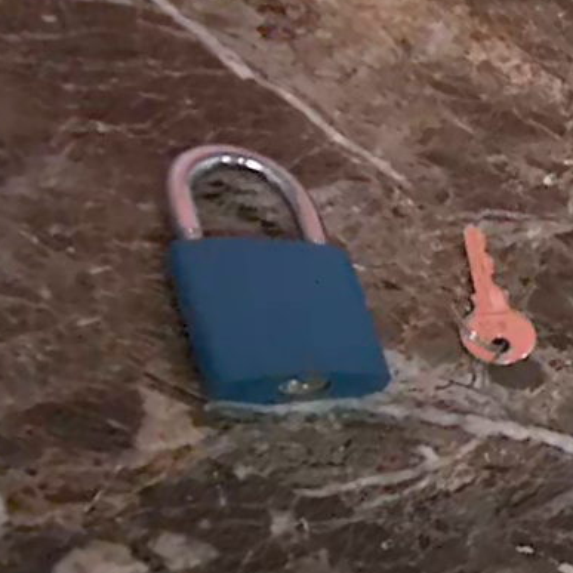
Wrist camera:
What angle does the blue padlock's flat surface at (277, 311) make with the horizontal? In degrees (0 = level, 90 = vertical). 4 degrees
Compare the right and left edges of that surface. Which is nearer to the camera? Left
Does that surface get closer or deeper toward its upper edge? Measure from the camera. Deeper
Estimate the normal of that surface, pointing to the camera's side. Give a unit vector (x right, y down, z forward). (0.24, -0.46, -0.86)
